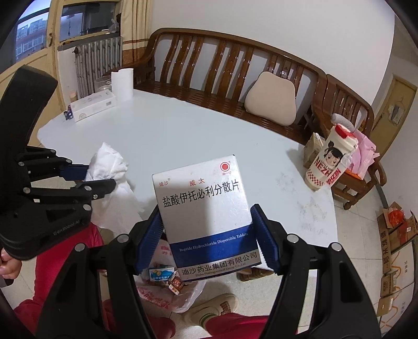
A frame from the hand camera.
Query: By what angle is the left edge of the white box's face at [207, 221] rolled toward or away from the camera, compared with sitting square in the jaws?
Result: Toward the camera by 1°
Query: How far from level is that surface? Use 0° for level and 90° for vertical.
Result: 33°
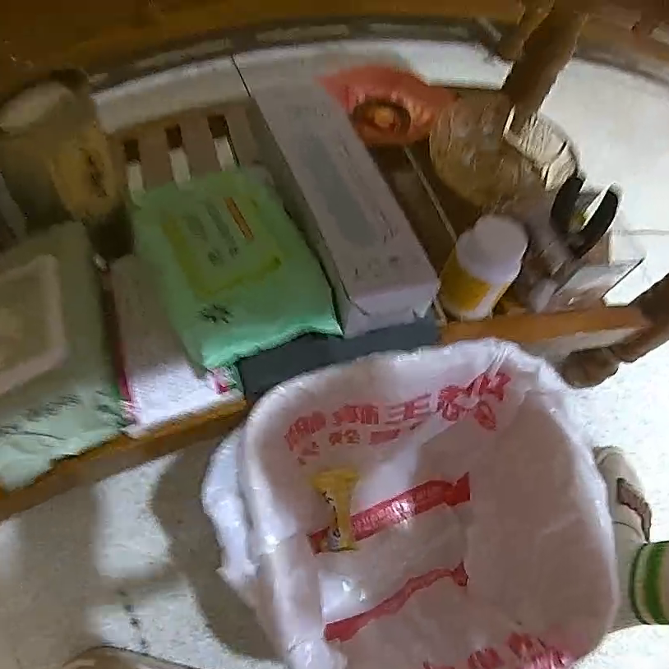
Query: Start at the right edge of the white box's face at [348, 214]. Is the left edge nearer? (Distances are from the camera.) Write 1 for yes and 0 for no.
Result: 1
